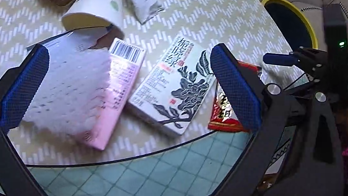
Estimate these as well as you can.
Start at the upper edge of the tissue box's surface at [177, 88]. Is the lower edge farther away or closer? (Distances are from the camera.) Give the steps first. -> Normal (right, down, forward): (0.32, -0.29, -0.90)
Result: Closer
